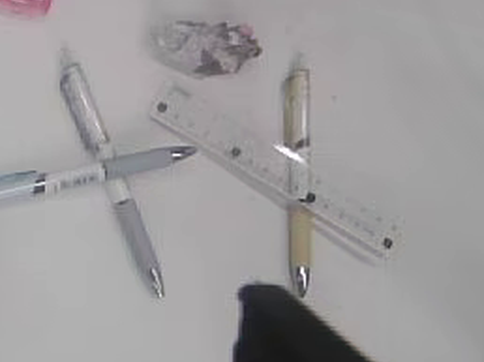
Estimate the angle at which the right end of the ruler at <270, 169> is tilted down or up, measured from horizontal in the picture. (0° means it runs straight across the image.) Down by 32 degrees.
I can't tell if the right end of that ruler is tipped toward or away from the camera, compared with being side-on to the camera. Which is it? Away.
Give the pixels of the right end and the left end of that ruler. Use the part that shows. <394, 248> and <156, 96>
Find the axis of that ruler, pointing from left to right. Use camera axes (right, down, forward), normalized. x=0.81, y=0.53, z=0.27
